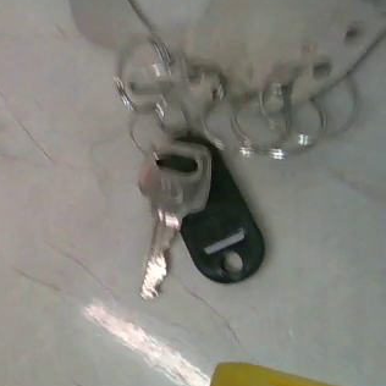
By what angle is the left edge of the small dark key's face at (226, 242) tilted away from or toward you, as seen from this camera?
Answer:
Away from me by 20 deg
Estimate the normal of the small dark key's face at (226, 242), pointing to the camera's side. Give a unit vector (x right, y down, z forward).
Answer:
(-0.39, -0.01, -0.92)
